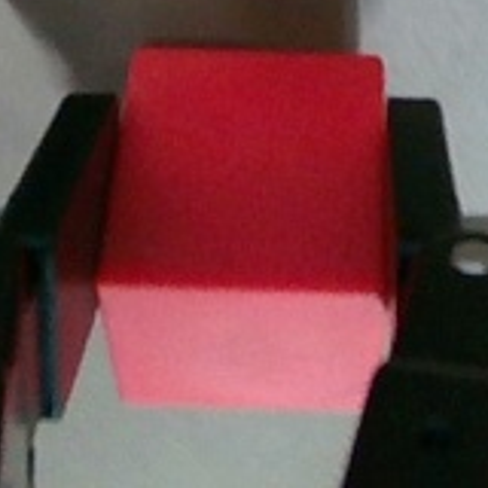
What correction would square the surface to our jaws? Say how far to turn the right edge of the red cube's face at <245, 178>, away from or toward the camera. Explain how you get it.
Normal (right, down, forward): x=-0.03, y=-0.44, z=-0.90
Line between the fingertips: x=1.00, y=0.00, z=-0.07
Result: turn it toward the camera by 2 degrees
